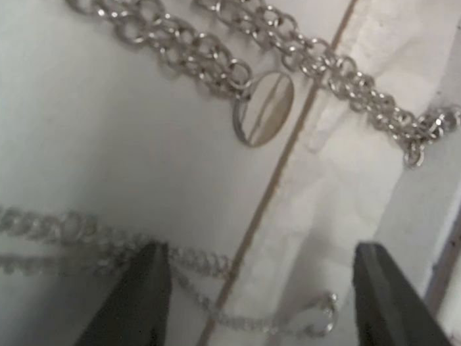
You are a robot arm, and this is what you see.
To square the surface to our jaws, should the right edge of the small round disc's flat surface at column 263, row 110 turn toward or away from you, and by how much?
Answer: turn it 37° toward me
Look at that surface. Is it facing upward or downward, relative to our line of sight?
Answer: down
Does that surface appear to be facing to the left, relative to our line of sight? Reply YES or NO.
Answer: NO
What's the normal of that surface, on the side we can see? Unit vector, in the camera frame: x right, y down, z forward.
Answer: x=0.56, y=0.44, z=-0.70
